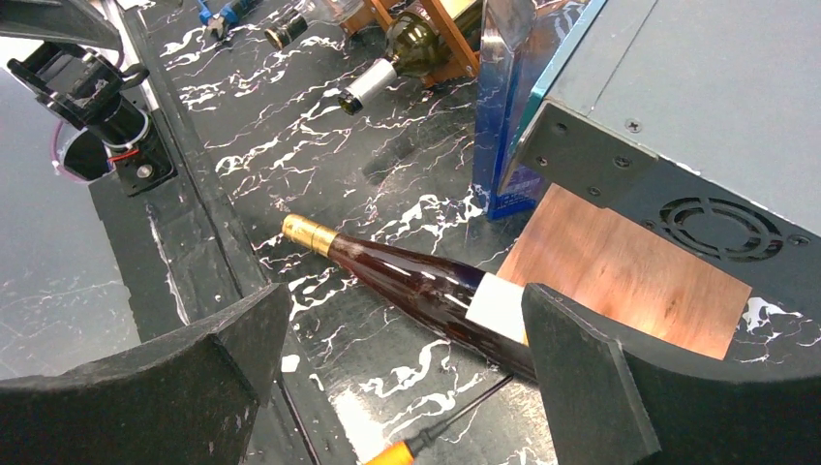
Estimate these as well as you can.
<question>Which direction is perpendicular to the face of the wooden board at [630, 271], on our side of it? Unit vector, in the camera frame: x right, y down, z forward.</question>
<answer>[-0.10, -0.38, -0.92]</answer>
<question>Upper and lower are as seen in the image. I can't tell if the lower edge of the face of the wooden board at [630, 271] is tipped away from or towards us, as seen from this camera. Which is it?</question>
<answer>towards</answer>
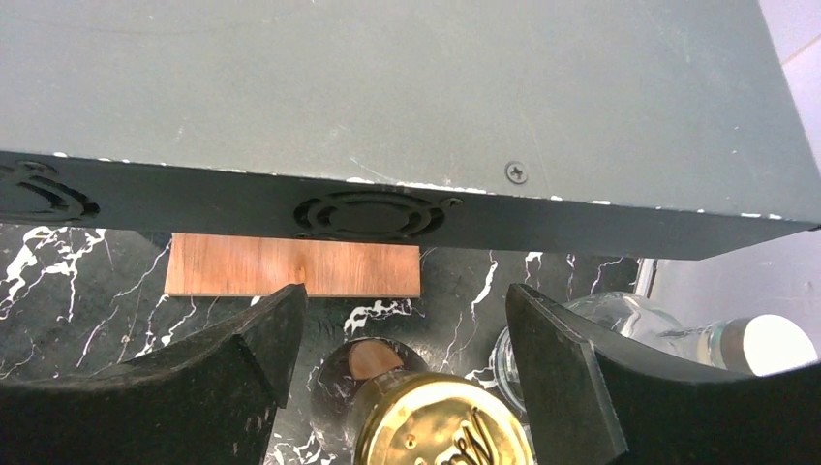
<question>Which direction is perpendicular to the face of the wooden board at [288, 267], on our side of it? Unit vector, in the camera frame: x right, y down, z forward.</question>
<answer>[0.15, -0.32, -0.93]</answer>
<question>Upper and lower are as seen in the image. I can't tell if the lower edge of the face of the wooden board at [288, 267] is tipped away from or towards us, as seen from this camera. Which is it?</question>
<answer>towards</answer>
